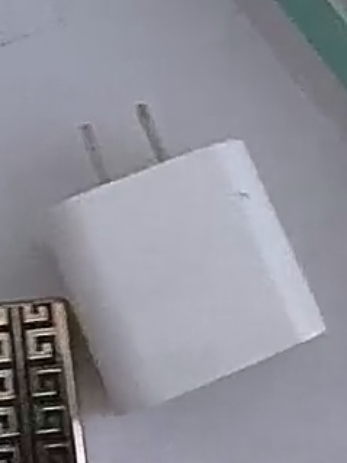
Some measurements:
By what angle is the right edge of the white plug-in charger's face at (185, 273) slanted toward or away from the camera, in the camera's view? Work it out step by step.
Normal (right, down, forward): (0.09, -0.19, -0.98)
Result: 6 degrees away from the camera.
